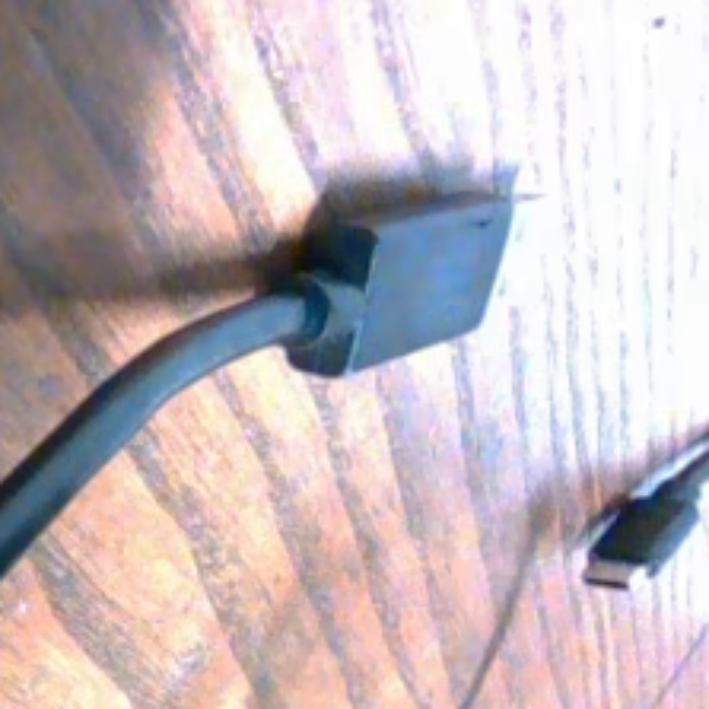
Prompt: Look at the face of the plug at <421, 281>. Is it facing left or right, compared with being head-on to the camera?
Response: right

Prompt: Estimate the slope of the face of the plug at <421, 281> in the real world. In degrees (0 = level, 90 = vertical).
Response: 2°

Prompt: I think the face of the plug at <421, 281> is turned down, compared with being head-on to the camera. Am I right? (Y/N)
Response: Y

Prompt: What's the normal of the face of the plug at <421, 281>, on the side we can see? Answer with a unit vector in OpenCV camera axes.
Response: (0.86, 0.31, -0.41)

